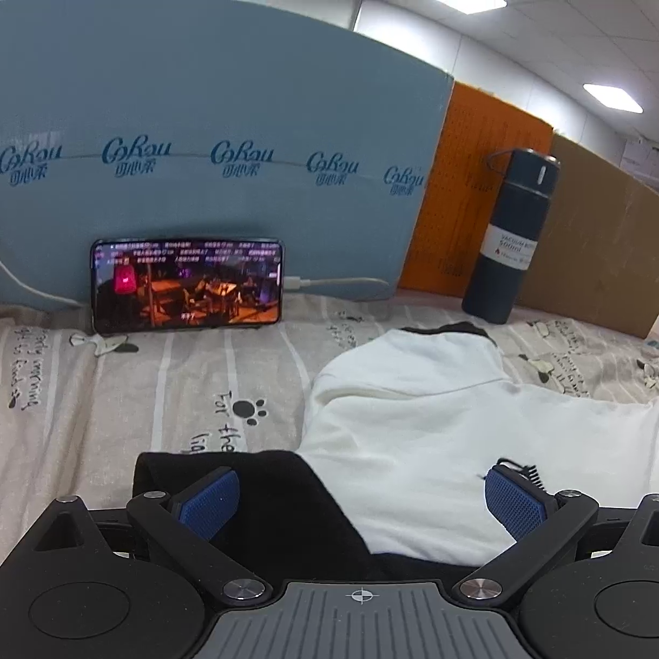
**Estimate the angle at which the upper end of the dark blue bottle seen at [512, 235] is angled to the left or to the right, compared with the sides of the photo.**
19 degrees to the right

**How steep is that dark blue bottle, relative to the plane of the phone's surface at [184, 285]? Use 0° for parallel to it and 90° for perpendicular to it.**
22 degrees

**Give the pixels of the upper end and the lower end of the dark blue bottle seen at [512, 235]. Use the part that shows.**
[538, 152] and [482, 319]

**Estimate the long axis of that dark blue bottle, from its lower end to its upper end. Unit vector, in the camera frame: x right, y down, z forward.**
[0.19, -0.88, -0.43]

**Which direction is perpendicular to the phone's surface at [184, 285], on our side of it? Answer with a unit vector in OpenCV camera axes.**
[0.46, 0.11, -0.88]

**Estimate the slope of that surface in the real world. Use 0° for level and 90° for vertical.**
69 degrees

